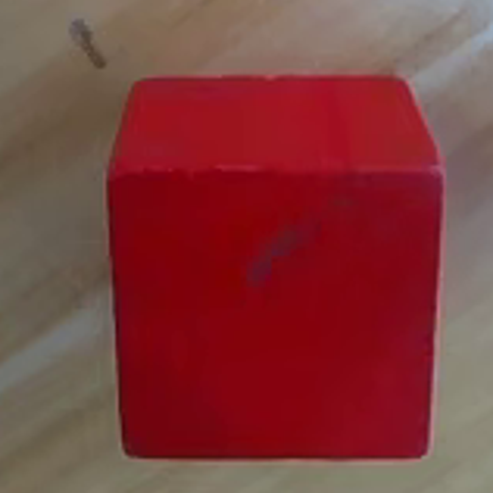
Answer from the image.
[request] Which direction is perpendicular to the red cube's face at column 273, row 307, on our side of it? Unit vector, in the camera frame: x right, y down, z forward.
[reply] [0.02, 0.38, -0.92]
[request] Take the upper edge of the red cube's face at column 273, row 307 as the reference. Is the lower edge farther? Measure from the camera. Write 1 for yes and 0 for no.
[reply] 1
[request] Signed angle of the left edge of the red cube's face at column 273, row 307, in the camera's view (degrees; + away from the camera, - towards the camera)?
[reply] -3
